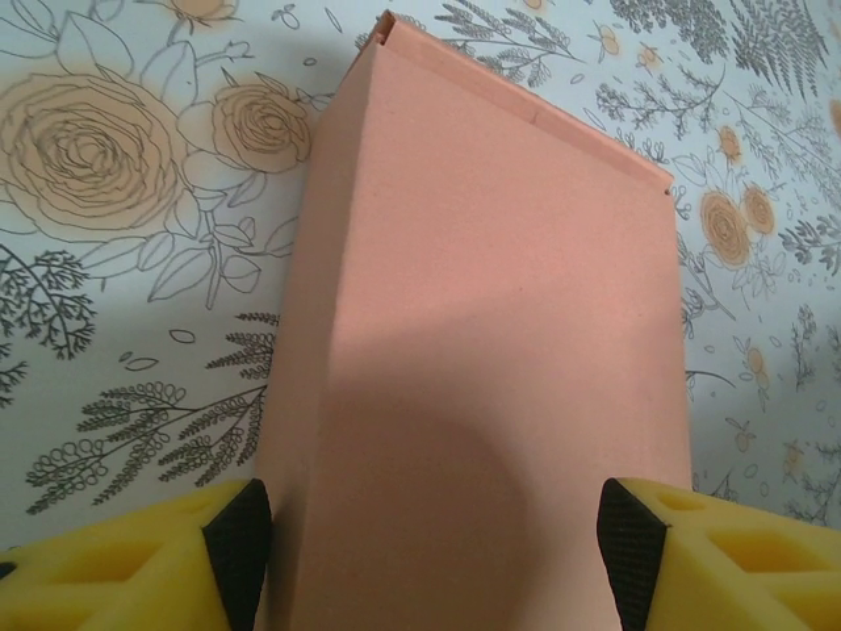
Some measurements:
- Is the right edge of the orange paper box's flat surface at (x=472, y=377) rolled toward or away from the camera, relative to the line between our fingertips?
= Away.
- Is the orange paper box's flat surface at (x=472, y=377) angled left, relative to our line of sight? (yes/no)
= No.
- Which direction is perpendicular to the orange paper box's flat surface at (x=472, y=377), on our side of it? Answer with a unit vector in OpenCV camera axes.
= (0.49, -0.21, -0.85)
